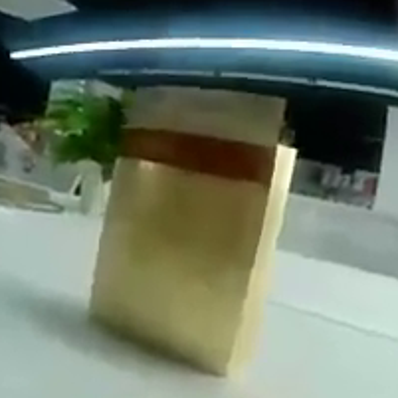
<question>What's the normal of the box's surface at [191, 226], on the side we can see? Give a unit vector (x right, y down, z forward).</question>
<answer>(-0.44, 0.02, -0.90)</answer>
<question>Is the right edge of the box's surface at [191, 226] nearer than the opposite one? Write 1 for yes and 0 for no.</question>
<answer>1</answer>
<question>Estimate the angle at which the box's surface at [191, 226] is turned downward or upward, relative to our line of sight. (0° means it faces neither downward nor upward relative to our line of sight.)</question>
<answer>downward by 5°</answer>
